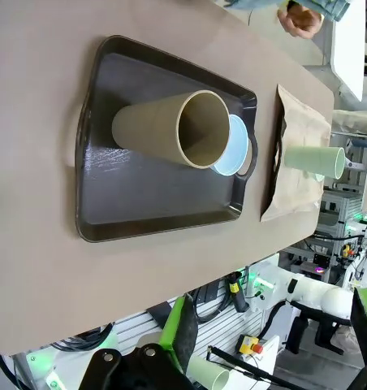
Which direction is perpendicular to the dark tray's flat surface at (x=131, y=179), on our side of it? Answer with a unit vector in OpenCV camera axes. [0.69, 0.18, -0.70]
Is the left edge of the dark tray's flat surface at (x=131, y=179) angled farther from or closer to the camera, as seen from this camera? closer to the camera
